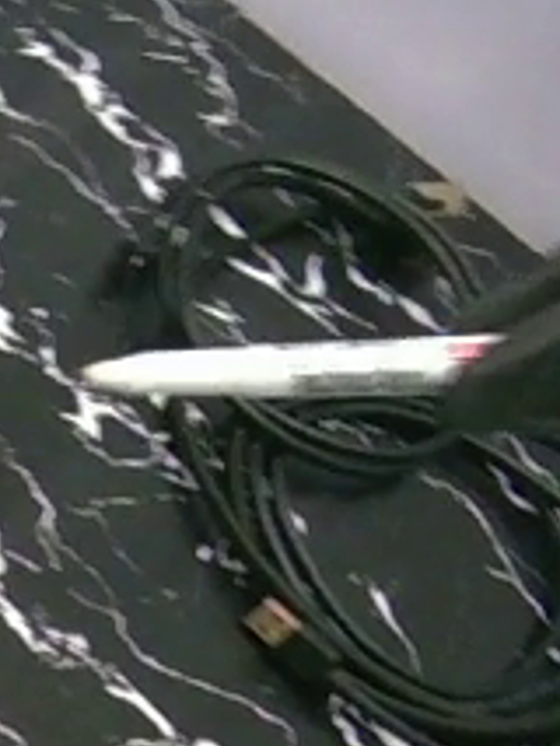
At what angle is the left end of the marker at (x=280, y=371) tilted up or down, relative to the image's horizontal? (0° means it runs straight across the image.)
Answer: down by 2 degrees
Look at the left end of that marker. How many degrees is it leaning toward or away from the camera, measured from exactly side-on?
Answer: toward the camera by 7 degrees
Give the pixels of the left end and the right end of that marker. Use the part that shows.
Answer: (x=86, y=377) and (x=495, y=364)
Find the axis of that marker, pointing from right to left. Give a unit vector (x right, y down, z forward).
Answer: (-0.99, -0.03, -0.12)
